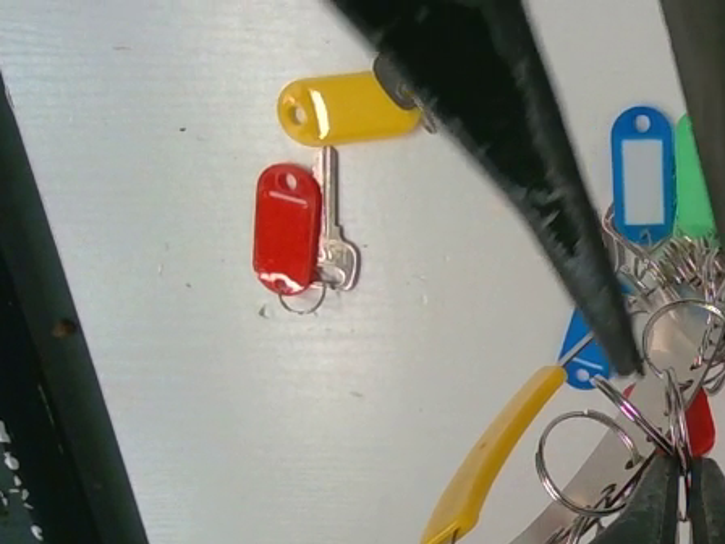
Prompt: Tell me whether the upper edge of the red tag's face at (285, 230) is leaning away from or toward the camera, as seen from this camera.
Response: toward the camera

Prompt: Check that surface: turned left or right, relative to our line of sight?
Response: left

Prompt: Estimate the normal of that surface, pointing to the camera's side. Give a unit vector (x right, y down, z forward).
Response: [-0.37, 0.20, -0.91]

